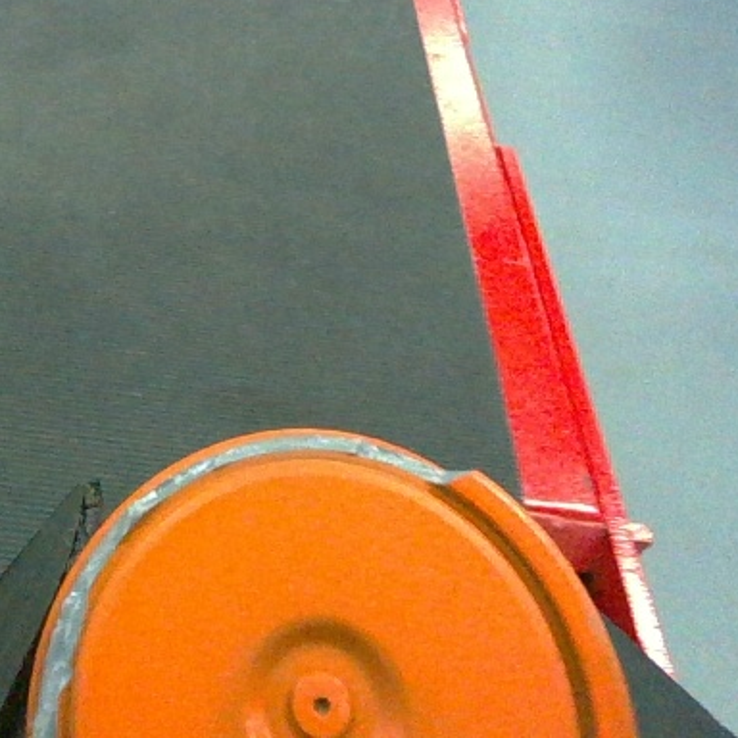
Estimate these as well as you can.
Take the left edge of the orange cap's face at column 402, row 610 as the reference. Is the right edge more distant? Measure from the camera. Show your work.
Normal (right, down, forward): [0.23, -0.35, -0.91]
Result: Yep
